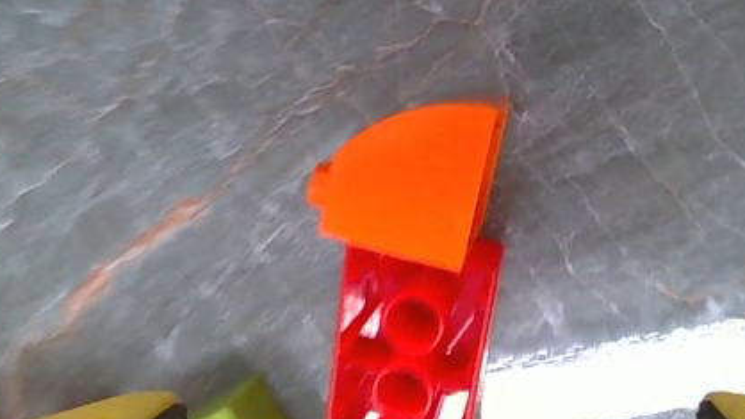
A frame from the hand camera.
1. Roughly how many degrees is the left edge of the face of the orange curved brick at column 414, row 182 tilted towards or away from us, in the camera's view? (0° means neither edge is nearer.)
13° away
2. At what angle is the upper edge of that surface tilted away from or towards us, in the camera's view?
11° towards
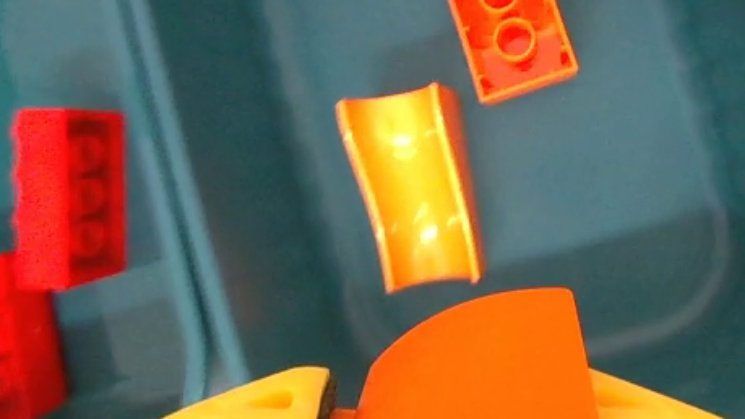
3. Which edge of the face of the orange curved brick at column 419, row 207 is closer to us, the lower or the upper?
upper
